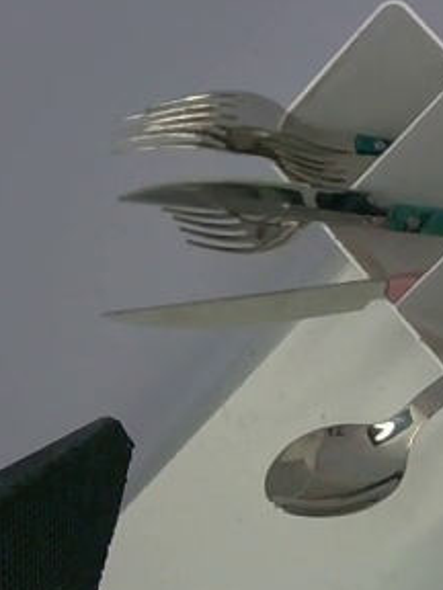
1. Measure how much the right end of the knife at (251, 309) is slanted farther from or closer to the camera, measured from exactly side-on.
18° farther.
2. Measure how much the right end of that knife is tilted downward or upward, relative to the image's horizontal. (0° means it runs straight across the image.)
6° up.
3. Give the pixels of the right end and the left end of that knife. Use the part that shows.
(388, 295) and (106, 323)
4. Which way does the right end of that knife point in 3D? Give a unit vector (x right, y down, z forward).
[0.96, -0.10, 0.26]
